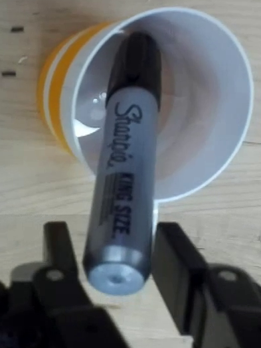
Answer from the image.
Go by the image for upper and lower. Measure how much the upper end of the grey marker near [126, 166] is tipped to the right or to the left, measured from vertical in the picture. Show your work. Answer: Ends: upper [143, 32]; lower [110, 294]
Result: 7 degrees right
